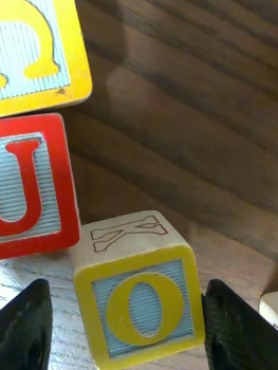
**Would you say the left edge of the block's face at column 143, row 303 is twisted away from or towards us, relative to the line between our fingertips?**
towards us

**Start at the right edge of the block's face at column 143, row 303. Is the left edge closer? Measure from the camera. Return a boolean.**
true

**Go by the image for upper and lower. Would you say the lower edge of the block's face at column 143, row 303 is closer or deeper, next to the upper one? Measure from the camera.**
deeper

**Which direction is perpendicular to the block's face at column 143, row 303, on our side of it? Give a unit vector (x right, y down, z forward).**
[0.19, 0.16, -0.97]

